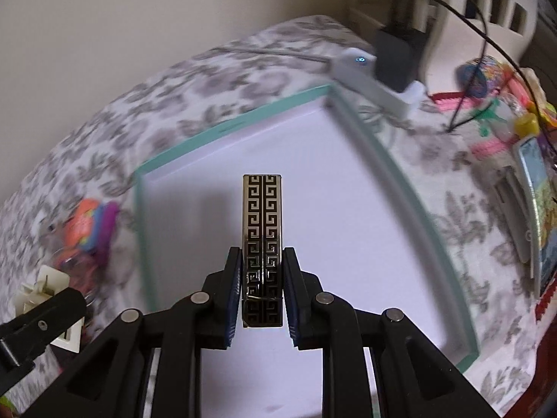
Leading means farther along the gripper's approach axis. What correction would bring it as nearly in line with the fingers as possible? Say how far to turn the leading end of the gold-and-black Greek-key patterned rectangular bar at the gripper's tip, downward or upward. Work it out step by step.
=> Ends: upper (260, 174); lower (263, 327)
Axis, lower to upper (right, down, forward): (-0.04, -0.99, 0.17)
Fingers: (-0.08, -0.32, 0.94)
Result: turn it down by 62°
